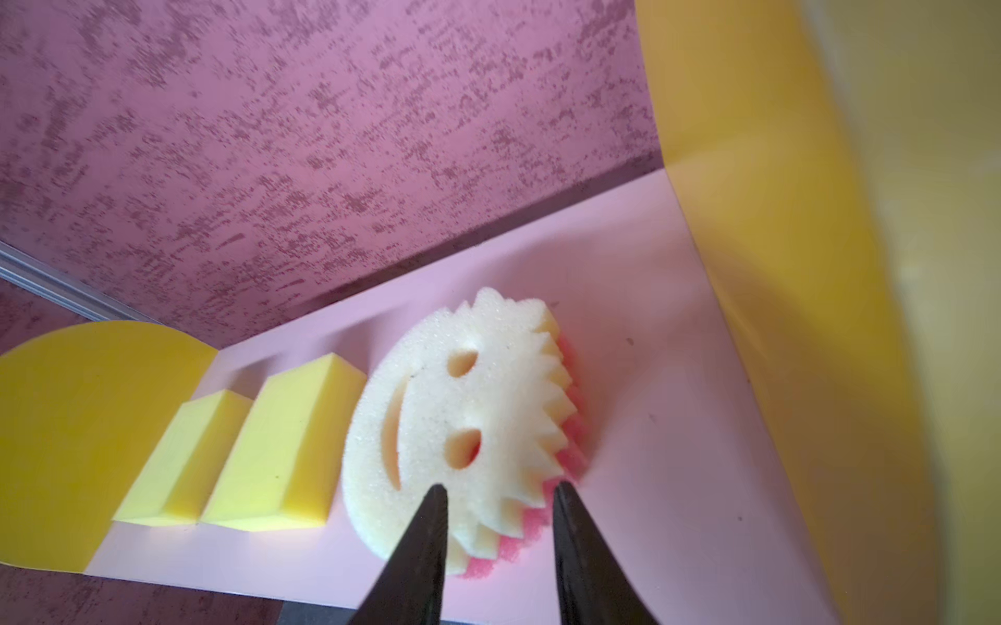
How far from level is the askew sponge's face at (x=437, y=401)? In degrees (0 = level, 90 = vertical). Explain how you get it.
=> Normal (right, down, forward): x=-0.46, y=-0.57, z=-0.68
Up: x=-0.48, y=-0.55, z=-0.68
Result: 1°
